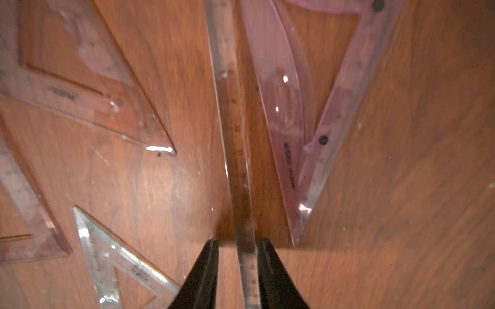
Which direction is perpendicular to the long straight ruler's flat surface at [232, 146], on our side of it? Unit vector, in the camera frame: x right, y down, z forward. [-0.01, 0.32, -0.95]
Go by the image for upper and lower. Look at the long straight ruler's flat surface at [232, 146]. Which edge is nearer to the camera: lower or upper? upper
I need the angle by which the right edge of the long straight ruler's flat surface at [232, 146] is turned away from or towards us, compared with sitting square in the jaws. towards by 2 deg
